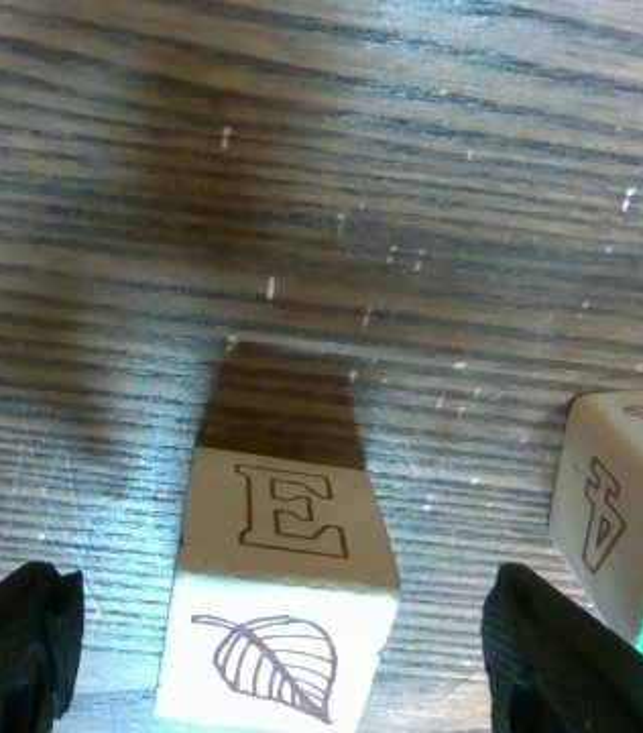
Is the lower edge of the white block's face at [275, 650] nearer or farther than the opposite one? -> Farther.
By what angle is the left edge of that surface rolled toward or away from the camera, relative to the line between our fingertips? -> Toward the camera by 1°.
